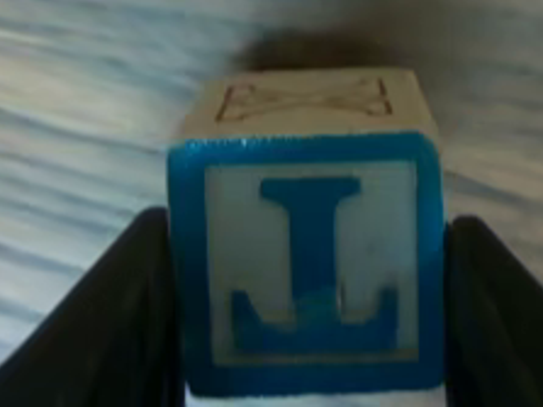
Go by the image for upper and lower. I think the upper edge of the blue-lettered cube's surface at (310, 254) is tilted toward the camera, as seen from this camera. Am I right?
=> Yes.
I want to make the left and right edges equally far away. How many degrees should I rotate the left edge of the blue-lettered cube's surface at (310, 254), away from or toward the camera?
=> Turn it 1 degree toward the camera.
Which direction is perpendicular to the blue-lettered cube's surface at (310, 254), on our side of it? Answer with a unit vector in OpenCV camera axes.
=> [-0.06, 0.28, -0.96]
